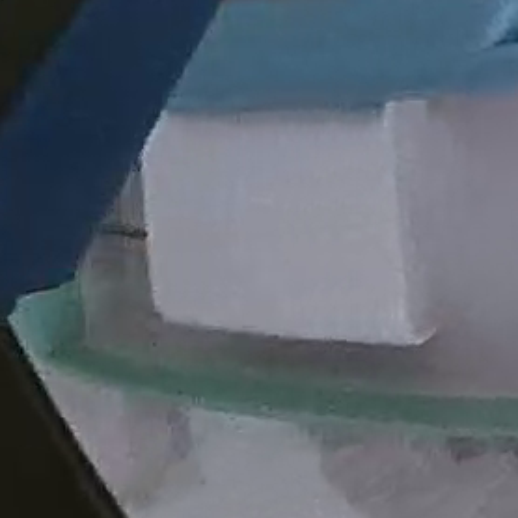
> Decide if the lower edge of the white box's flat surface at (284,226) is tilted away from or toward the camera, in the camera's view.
away
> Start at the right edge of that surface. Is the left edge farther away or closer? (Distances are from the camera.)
farther away
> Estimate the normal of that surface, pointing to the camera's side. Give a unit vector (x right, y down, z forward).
[-0.37, 0.19, -0.91]
